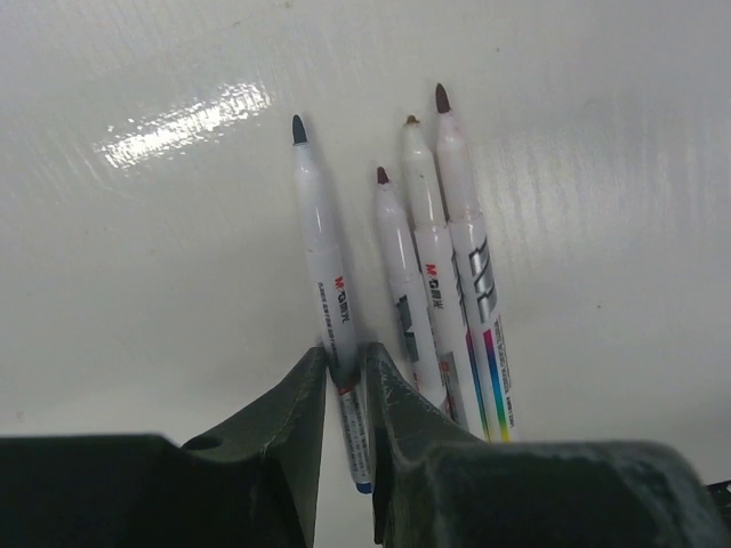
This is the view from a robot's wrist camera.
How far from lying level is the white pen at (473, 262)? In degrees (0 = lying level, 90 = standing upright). 1 degree
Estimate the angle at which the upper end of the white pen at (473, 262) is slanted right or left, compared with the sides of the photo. left by 10 degrees
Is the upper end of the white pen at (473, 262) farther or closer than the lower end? closer
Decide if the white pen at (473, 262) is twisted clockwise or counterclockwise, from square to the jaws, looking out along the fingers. counterclockwise
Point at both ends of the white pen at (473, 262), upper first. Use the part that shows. (439, 84) and (505, 440)
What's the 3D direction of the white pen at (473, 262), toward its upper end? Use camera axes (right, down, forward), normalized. x=-0.27, y=-0.87, z=-0.42
